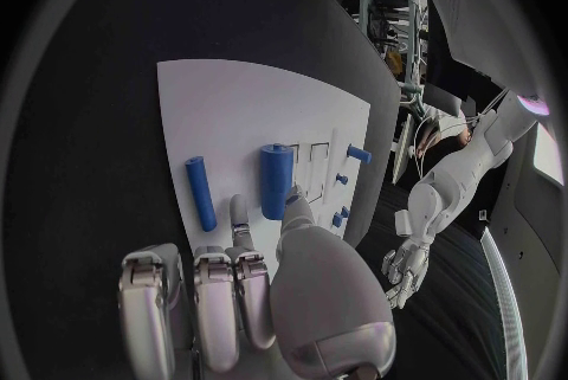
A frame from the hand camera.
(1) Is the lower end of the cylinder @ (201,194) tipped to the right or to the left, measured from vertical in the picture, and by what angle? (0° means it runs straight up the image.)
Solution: right by 13 degrees
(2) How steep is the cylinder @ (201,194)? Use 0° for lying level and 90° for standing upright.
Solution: 3 degrees
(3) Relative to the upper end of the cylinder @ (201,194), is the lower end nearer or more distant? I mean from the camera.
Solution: more distant
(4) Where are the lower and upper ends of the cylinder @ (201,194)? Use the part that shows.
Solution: (210,230) and (193,157)
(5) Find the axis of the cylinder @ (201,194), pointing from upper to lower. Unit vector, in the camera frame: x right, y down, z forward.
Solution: (-0.01, 0.88, 0.47)
